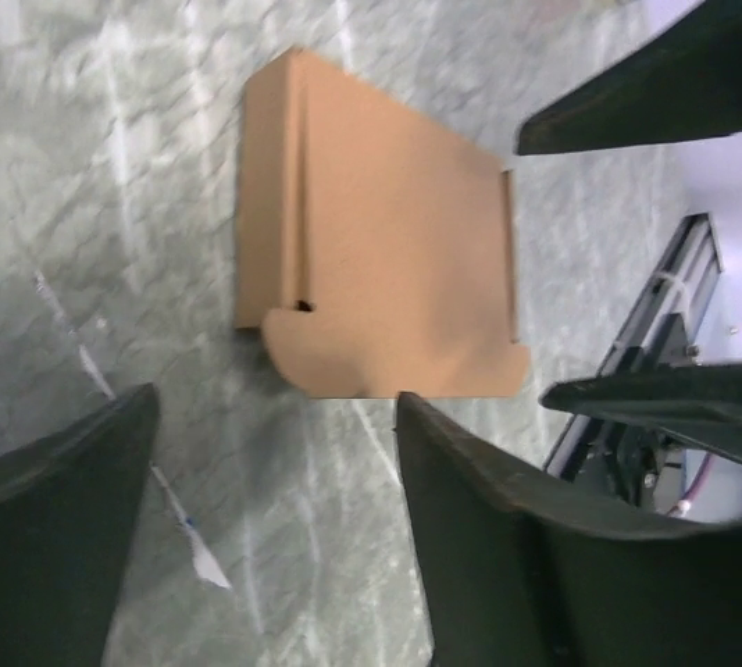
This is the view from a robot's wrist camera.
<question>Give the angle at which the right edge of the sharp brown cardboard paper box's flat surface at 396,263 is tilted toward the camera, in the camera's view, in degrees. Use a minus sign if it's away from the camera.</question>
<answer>-53</answer>
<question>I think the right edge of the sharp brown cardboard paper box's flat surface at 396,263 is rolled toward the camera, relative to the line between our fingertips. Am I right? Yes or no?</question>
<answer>no</answer>
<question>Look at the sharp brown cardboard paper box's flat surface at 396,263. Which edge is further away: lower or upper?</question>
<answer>upper</answer>
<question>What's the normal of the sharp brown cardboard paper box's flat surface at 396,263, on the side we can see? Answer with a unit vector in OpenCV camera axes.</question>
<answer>[0.76, -0.10, -0.64]</answer>
